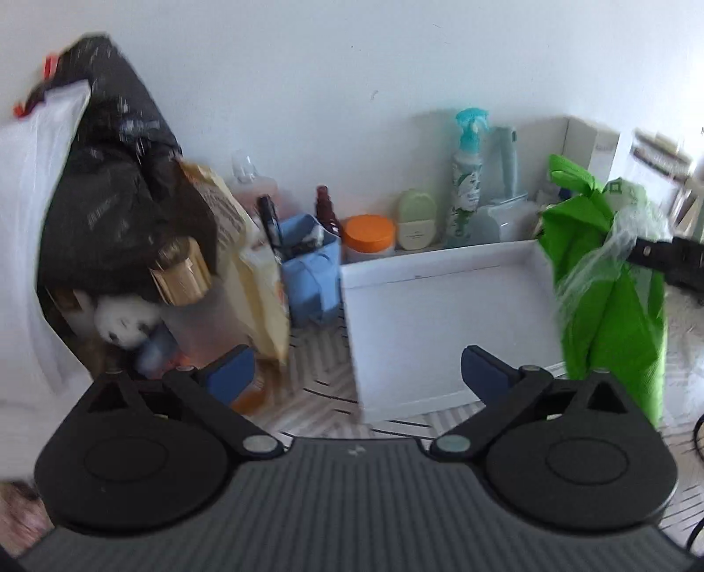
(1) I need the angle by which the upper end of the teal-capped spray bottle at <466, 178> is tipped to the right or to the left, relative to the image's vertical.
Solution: right by 7°
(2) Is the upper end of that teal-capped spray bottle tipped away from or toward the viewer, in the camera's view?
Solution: toward
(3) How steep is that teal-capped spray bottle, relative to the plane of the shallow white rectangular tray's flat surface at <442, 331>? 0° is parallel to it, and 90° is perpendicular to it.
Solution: 72°
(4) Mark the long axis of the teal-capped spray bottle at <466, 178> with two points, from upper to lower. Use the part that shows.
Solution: <473, 107> and <455, 249>
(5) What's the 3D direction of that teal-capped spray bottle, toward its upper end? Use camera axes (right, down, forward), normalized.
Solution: [0.02, -0.85, -0.53]
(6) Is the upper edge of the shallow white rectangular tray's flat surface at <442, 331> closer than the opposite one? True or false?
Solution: false
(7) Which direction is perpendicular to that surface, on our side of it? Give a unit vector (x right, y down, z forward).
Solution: [-0.06, -0.65, -0.76]
